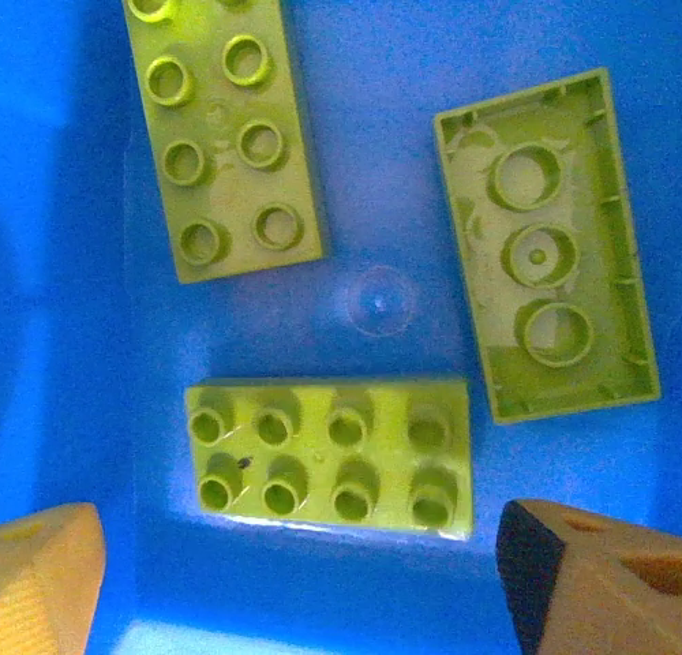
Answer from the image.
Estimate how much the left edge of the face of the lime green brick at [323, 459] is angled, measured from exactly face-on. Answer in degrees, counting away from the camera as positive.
11
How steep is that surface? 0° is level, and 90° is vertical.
1°
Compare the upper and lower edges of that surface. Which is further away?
The lower edge
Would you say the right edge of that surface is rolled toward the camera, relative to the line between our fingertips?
Yes
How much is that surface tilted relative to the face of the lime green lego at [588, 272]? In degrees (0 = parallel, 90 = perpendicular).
3°
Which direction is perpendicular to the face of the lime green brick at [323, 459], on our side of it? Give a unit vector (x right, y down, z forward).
x=-0.15, y=0.13, z=-0.98
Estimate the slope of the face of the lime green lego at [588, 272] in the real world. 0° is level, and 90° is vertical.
2°
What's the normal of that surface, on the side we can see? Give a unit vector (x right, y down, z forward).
x=-0.09, y=0.12, z=-0.99
